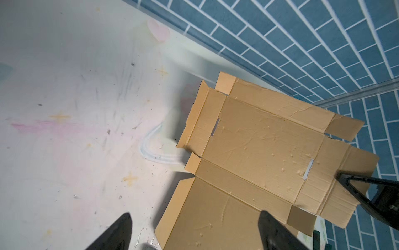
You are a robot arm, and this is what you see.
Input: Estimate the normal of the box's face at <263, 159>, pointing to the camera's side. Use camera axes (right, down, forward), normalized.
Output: [-0.10, -0.14, -0.98]
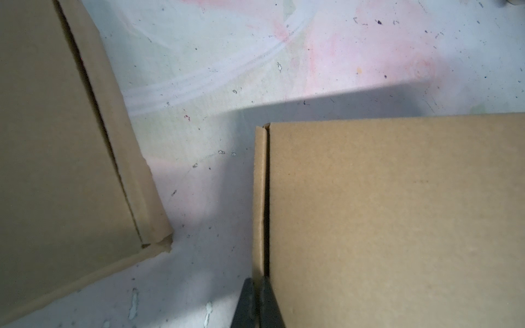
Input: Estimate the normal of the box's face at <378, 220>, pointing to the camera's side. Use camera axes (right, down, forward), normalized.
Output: [0.02, -0.24, -0.97]
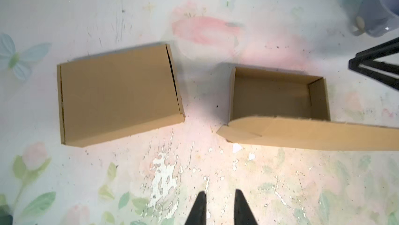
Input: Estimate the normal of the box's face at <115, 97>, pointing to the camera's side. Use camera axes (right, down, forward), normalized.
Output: [-0.01, -0.20, -0.98]
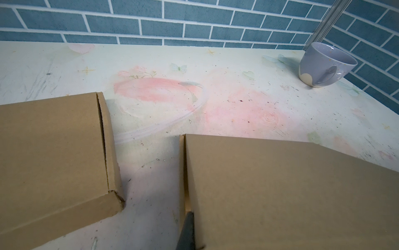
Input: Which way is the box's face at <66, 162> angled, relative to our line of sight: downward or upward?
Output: Upward.
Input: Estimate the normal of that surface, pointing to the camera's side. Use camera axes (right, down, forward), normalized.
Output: [0.19, -0.65, -0.73]
